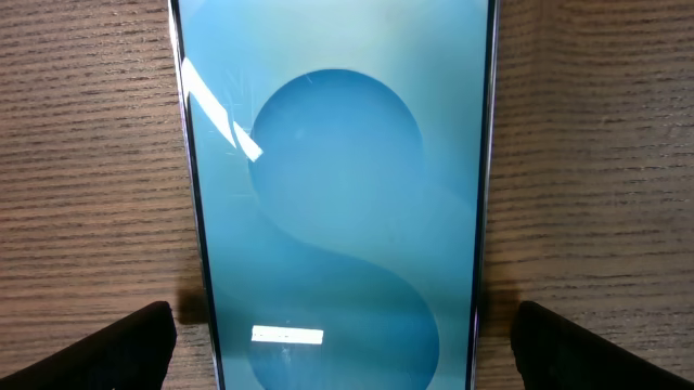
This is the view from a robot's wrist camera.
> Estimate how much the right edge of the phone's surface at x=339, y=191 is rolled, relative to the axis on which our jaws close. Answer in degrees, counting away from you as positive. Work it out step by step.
Normal (right, down, forward): (-0.03, 0.22, -0.98)
Line between the fingertips: (1.00, 0.01, 0.00)
Result: -2
